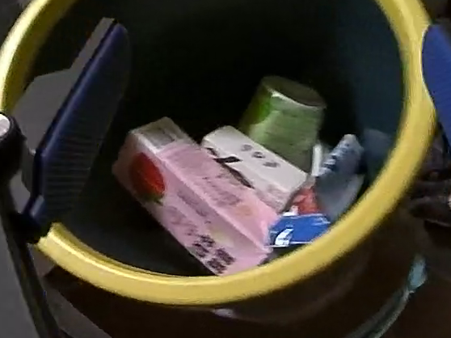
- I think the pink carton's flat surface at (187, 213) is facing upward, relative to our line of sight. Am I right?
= No
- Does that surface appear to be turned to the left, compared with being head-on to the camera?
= Yes
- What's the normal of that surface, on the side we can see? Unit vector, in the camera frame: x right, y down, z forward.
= (-0.48, 0.30, -0.82)
